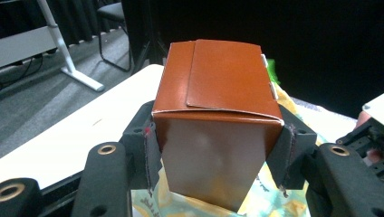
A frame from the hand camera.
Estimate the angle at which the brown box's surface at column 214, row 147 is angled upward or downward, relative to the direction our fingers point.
24° down
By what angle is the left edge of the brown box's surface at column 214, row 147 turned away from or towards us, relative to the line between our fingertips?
4° away
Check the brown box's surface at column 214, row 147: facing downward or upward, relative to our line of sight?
down
